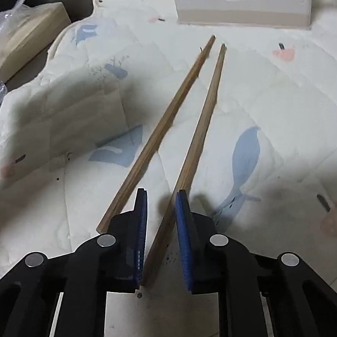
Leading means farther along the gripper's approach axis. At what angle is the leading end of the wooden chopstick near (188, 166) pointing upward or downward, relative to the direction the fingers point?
Upward by 40 degrees
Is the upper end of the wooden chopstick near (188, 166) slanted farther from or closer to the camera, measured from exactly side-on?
Farther from the camera
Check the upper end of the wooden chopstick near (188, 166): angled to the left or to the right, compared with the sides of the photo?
To the right
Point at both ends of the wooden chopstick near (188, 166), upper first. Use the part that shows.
(226, 45) and (142, 285)
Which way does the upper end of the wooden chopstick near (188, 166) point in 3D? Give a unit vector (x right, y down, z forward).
[0.33, -0.83, 0.45]
